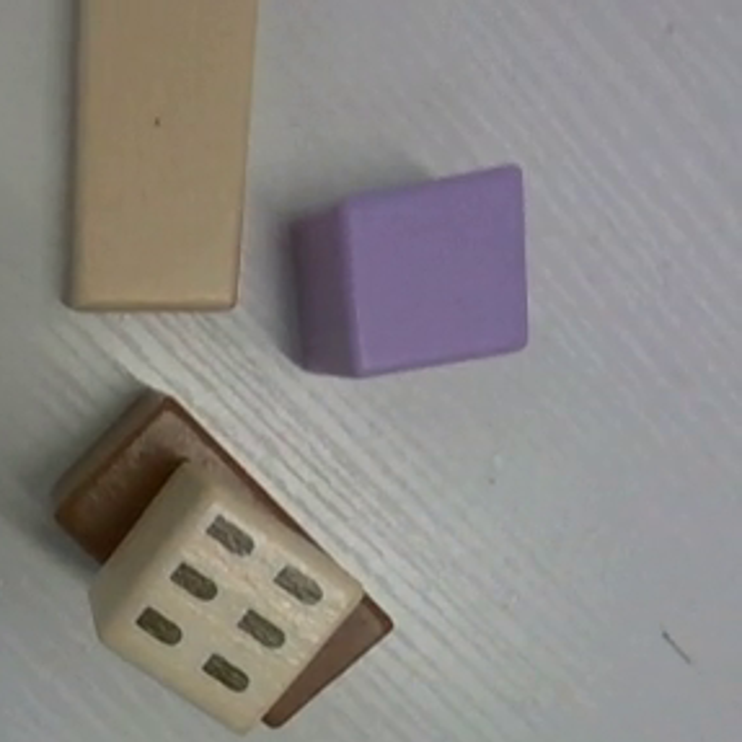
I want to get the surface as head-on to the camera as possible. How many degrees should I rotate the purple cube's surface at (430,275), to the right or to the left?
turn it left by 23°
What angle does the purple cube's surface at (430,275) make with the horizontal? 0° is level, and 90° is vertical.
2°
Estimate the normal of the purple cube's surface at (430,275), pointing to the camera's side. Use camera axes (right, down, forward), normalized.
x=0.35, y=0.05, z=-0.94
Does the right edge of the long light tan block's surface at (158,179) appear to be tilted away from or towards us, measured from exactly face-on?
away
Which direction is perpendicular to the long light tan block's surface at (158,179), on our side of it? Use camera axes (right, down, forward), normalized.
x=0.32, y=0.05, z=-0.95
